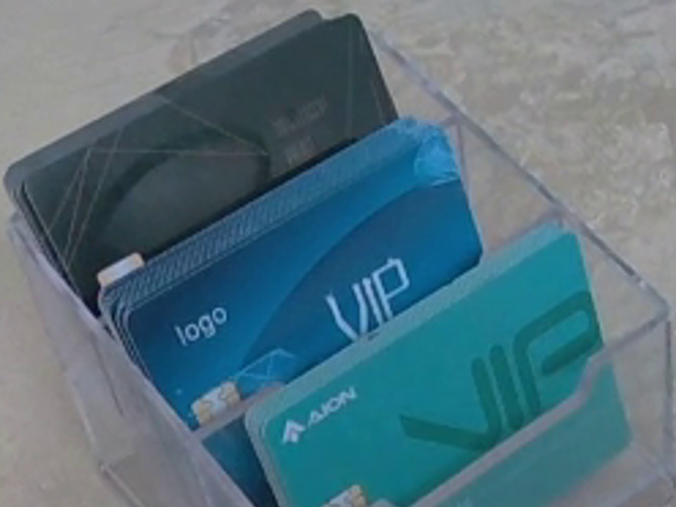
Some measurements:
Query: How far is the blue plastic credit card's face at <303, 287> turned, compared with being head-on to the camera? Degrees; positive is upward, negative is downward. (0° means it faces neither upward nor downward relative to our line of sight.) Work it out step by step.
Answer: Normal (right, down, forward): x=0.52, y=-0.05, z=-0.85
Result: 2
